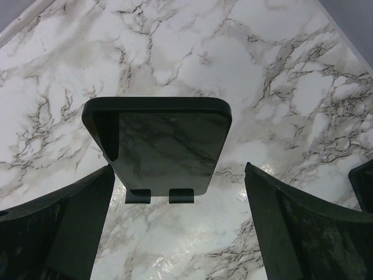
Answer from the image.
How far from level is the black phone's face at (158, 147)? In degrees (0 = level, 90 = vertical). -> 59°
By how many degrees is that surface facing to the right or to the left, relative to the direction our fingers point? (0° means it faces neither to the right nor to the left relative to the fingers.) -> 1° right
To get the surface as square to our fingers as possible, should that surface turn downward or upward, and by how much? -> turn it 13° up
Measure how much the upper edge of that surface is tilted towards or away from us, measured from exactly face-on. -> 65° towards
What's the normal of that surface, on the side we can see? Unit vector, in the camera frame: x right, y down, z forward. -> x=0.02, y=0.89, z=-0.46
